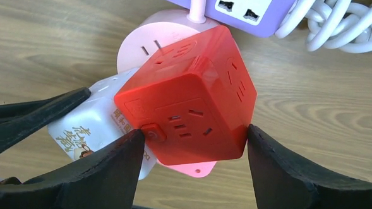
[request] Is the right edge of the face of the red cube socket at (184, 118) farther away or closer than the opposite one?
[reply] closer
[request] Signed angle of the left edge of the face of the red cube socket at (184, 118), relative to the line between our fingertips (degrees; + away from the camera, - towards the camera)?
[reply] 12
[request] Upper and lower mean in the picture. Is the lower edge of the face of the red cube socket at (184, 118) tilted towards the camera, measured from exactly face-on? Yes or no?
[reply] no
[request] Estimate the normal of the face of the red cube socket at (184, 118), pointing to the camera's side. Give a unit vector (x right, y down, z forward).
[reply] (-0.25, 0.60, -0.76)
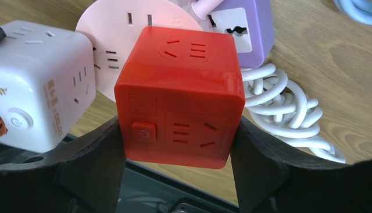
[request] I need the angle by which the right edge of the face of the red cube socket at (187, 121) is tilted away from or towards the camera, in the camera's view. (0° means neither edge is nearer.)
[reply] towards by 3 degrees
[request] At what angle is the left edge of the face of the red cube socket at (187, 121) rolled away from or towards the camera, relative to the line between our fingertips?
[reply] away by 2 degrees
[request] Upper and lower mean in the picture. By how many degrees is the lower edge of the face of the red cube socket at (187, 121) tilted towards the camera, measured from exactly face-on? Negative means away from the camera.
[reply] -46
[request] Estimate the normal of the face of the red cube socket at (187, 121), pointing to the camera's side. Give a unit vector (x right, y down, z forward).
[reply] (-0.04, 0.68, -0.73)
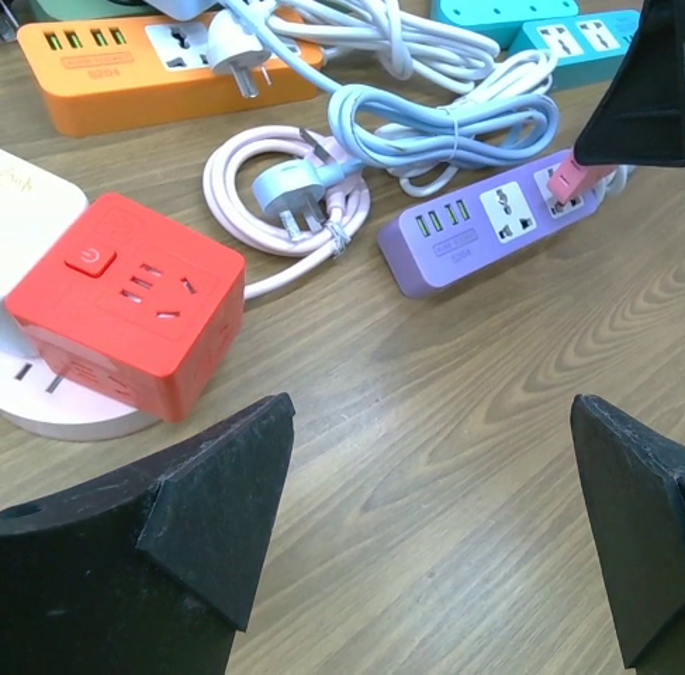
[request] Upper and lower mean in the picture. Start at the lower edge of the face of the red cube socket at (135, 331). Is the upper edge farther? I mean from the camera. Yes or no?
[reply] yes
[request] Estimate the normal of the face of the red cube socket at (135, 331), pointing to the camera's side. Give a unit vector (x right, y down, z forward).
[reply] (0.18, -0.39, -0.90)
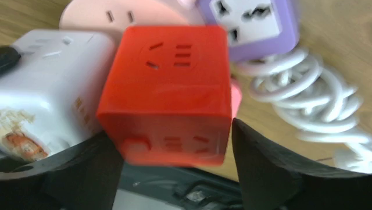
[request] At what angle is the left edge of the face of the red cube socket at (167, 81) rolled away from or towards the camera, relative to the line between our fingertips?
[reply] towards by 2 degrees
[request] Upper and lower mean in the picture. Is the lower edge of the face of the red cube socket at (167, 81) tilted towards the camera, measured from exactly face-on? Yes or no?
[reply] yes
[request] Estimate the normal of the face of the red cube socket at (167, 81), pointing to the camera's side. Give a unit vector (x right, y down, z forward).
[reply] (0.02, -0.56, -0.83)
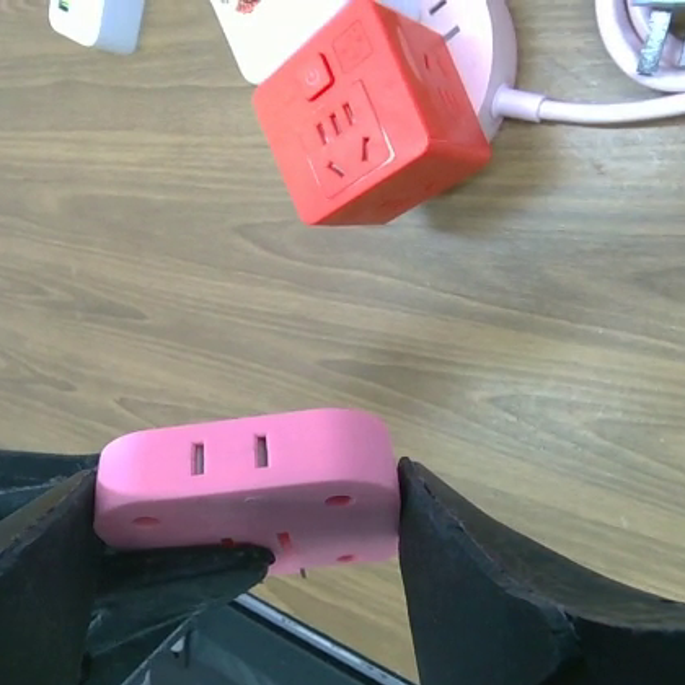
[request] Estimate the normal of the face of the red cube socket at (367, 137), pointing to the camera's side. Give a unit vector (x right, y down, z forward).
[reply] (-0.53, 0.17, -0.83)
